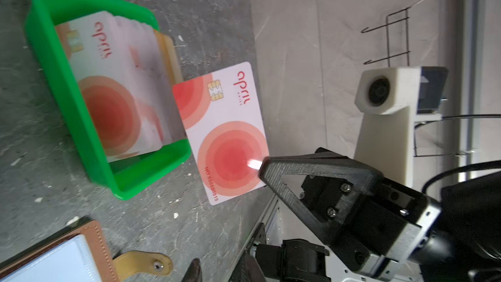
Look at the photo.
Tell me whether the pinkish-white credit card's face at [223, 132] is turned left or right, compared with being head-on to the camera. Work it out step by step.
Normal (right, down, forward): (0.31, 0.20, -0.93)
Result: Right.
